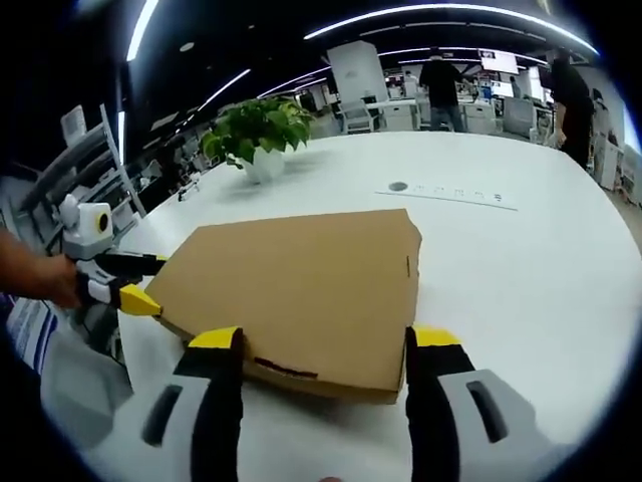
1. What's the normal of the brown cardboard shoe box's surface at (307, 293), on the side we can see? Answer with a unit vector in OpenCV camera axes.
x=-0.27, y=-0.76, z=-0.59
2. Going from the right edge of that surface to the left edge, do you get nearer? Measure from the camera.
No.
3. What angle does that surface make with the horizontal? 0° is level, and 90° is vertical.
1°.
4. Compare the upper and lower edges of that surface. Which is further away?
The upper edge.
